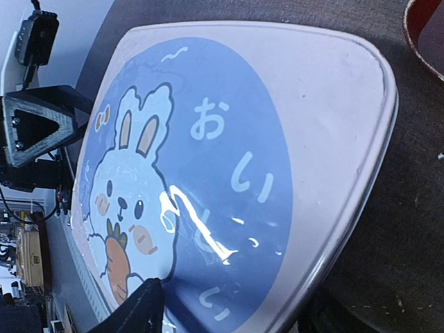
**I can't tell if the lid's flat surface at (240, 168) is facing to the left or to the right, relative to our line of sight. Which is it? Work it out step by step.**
Normal (right, down, forward): x=-0.52, y=-0.13, z=-0.84
Result: To the left.

